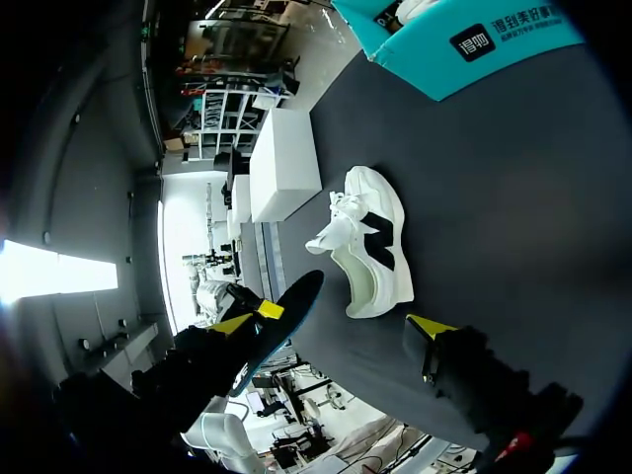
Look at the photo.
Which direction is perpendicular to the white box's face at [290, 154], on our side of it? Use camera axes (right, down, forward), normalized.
(0.48, -0.18, -0.86)
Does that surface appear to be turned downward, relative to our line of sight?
No.
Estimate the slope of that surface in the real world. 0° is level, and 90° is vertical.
88 degrees.
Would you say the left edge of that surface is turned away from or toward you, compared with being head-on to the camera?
Toward me.
